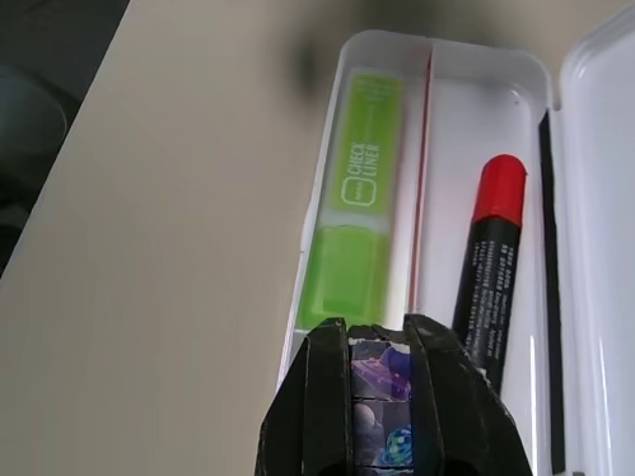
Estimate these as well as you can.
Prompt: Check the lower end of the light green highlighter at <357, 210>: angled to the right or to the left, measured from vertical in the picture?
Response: Left

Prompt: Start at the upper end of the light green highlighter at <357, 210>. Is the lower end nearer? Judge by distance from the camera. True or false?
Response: True

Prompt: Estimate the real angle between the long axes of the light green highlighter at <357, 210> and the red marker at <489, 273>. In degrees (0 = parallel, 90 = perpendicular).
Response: 4°

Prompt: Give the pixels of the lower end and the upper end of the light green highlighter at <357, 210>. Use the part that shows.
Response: <334, 334> and <381, 75>

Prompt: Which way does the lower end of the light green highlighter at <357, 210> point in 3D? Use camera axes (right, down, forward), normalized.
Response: [-0.19, 0.85, -0.49]

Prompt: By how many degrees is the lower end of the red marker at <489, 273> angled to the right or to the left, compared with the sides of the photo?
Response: Left by 7°

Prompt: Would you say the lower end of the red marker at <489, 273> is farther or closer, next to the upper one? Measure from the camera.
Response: Closer

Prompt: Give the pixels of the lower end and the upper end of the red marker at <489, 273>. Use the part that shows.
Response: <474, 387> and <504, 155>

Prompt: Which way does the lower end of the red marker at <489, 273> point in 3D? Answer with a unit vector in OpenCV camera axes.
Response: [-0.25, 0.83, -0.49]

